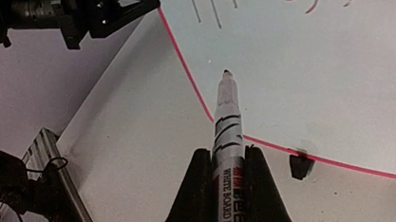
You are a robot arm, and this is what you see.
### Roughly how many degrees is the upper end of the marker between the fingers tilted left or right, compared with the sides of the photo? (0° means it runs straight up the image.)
Left by 1 degree.

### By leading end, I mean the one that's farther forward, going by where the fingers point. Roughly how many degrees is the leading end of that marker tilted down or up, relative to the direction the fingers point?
Down by 14 degrees.

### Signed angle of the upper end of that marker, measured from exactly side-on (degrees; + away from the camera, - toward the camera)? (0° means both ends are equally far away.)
55

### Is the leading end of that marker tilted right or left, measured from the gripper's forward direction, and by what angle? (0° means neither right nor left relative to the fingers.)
Left by 1 degree.

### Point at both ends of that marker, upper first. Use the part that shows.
(227, 70) and (230, 221)

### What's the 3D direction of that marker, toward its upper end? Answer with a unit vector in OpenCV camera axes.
(0.08, -0.54, 0.84)

